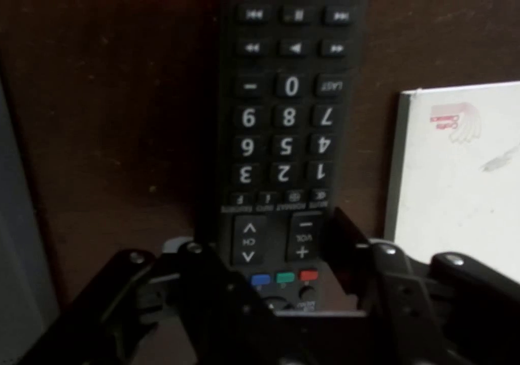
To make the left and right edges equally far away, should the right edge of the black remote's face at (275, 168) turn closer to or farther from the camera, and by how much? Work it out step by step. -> Normal (right, down, forward): [0.26, 0.35, -0.90]
Result: Turn it closer to the camera by 18 degrees
